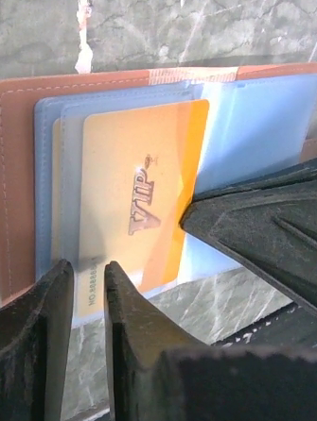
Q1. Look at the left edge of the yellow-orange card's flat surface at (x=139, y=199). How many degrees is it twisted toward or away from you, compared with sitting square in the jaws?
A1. Toward by 31°.

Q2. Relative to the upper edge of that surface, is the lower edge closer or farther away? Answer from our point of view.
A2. Farther away.

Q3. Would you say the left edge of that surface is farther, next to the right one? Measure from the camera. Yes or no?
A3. No.

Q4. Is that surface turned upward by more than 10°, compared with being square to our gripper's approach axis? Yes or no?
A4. Yes.

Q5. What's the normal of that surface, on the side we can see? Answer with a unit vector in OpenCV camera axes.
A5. x=0.60, y=0.42, z=-0.68

